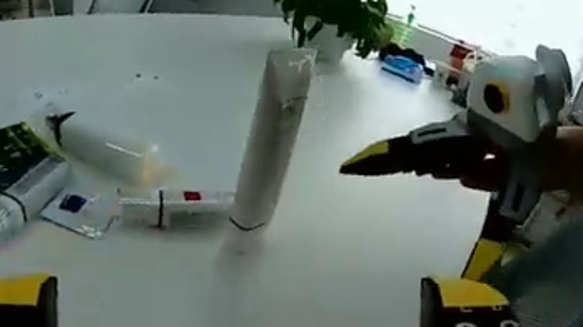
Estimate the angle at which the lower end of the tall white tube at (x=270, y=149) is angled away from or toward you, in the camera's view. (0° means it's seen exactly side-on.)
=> 29 degrees away.
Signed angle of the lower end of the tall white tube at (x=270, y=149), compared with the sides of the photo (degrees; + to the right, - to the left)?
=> -15
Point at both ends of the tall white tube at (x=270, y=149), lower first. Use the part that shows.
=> (x=240, y=251) and (x=296, y=45)
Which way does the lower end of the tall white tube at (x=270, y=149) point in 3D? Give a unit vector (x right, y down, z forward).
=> (-0.26, 0.84, 0.47)
